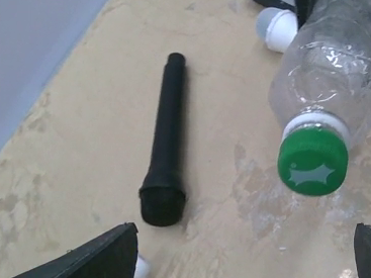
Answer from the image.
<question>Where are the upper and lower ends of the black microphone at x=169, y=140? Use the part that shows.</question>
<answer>x=176, y=52 and x=161, y=226</answer>
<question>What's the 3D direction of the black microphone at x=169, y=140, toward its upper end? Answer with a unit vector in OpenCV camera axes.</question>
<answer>(0.05, -0.79, 0.61)</answer>
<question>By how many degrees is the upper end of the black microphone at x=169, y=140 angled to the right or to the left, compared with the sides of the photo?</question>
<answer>Right by 5 deg</answer>
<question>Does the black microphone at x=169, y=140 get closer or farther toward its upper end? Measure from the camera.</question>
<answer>Farther</answer>
